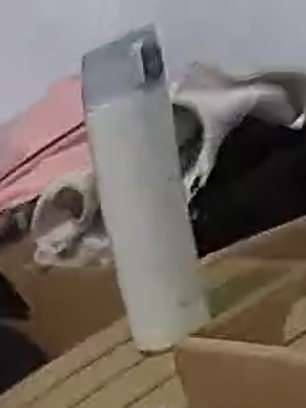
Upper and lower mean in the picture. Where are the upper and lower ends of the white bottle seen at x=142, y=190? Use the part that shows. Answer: x=122, y=34 and x=174, y=345
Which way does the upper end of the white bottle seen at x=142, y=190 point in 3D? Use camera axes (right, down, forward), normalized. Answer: [-0.24, -0.96, -0.17]
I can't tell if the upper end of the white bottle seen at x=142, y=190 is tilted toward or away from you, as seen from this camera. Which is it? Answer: Toward.
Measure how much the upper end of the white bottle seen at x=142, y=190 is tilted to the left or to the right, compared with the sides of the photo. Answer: Left by 10 degrees.
